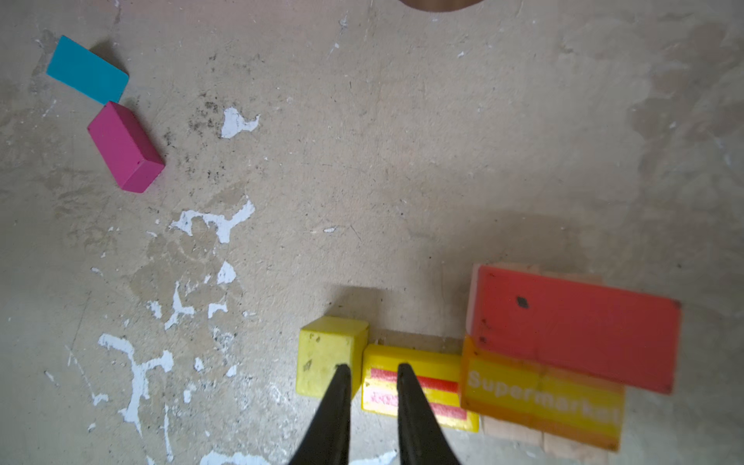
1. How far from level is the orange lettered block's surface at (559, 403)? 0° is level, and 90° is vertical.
2 deg.
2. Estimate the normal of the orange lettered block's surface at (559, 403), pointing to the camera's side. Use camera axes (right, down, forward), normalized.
[-0.22, -0.12, -0.97]
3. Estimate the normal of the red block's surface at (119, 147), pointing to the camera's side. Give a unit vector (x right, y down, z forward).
[-0.24, -0.04, -0.97]
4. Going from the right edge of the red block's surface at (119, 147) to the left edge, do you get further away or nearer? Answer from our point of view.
Further away.
